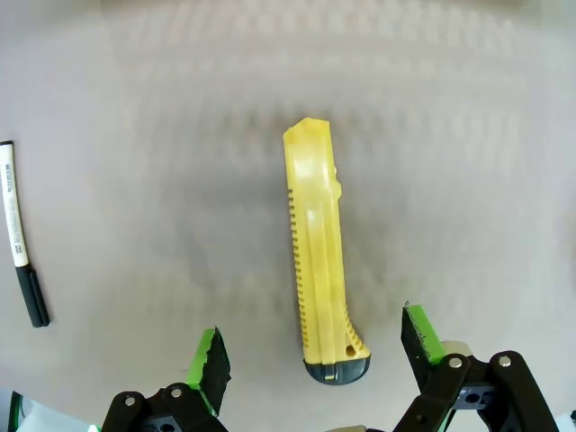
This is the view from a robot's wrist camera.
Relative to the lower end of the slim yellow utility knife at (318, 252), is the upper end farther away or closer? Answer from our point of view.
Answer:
Closer
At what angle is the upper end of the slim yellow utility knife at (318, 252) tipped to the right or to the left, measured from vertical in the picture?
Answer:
Left by 6°
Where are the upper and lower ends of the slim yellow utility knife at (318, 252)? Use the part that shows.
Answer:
(303, 118) and (329, 385)
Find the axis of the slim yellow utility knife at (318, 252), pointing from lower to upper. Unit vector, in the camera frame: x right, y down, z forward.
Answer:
(-0.11, -0.98, -0.15)
